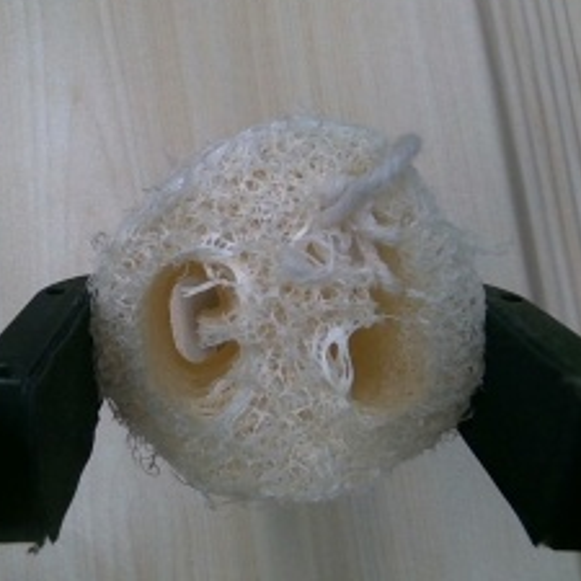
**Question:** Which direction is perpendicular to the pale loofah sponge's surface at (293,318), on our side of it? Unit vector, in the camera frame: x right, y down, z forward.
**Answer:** (0.11, 0.16, -0.98)

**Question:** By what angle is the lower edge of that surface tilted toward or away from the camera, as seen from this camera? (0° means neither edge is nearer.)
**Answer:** away from the camera by 12 deg

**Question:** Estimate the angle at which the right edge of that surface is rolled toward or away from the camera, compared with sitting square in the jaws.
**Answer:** toward the camera by 1 deg

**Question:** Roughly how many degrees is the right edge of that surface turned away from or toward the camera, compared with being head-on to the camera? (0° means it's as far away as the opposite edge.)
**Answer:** away from the camera by 7 deg

